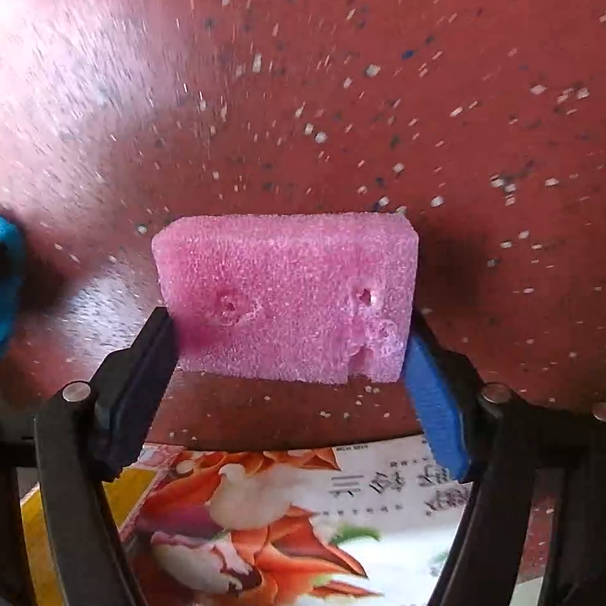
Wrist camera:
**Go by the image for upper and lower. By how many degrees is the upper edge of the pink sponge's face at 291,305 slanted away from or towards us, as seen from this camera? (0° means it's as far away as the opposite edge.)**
25 degrees towards

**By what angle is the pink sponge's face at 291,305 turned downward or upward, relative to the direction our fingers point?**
3 degrees up

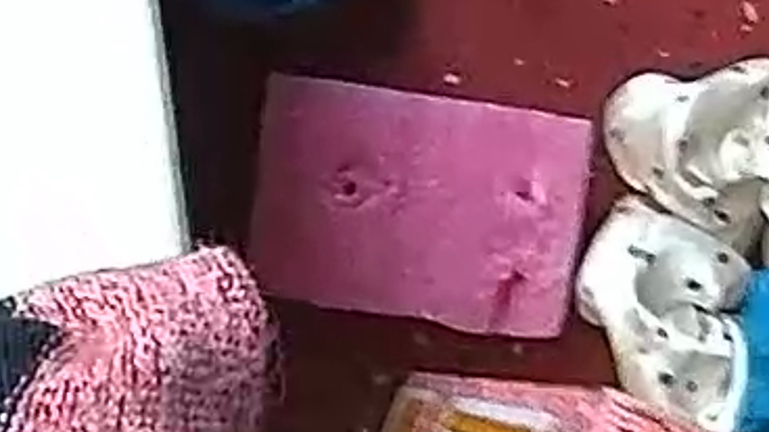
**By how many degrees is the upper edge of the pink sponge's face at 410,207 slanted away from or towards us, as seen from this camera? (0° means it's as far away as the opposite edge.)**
3 degrees away

